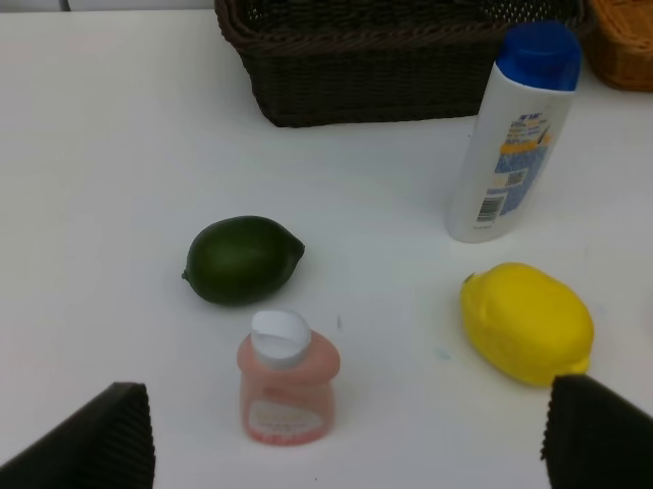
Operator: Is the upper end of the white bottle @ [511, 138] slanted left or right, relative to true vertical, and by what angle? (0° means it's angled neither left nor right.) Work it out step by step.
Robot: Ends: upper [555, 21]; lower [472, 244]
Axis, lower to upper (right, down, forward): (0.02, -0.59, -0.81)
Up: (0.06, -0.59, -0.80)
Result: 2° left
